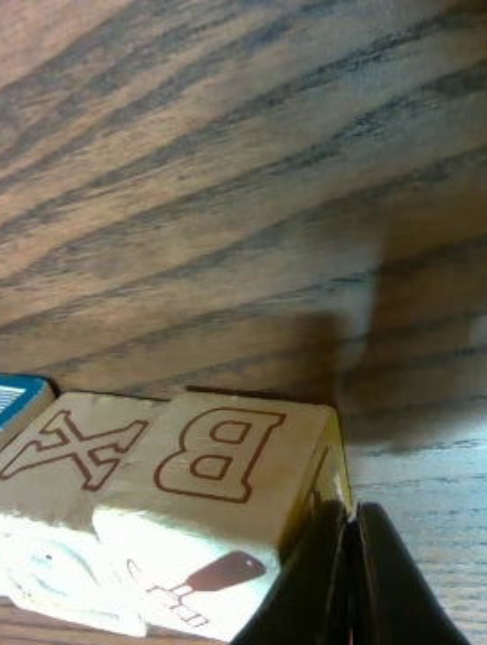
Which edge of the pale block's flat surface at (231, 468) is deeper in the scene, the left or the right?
Left.
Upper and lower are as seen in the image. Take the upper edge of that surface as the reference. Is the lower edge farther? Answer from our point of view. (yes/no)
No.
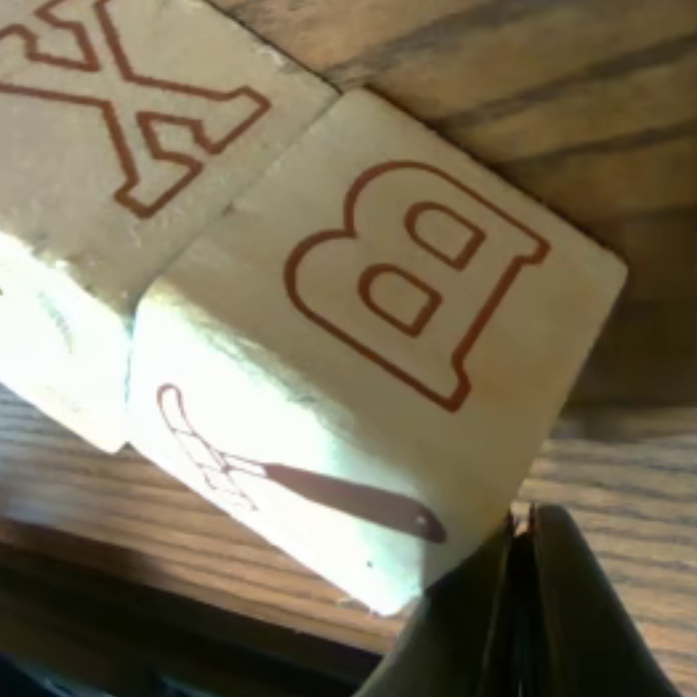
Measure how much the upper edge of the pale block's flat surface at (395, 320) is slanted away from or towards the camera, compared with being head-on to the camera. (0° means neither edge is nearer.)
25 degrees away.
